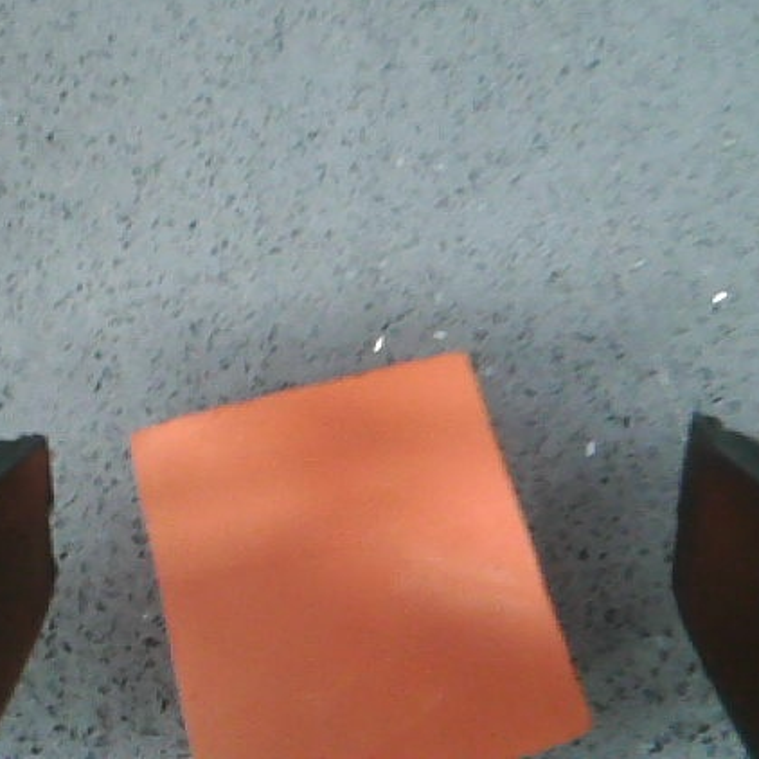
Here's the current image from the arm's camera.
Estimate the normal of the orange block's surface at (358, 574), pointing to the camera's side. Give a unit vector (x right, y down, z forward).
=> [0.09, -0.33, -0.94]
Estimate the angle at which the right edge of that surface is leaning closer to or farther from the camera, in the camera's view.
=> Farther by 4 degrees.
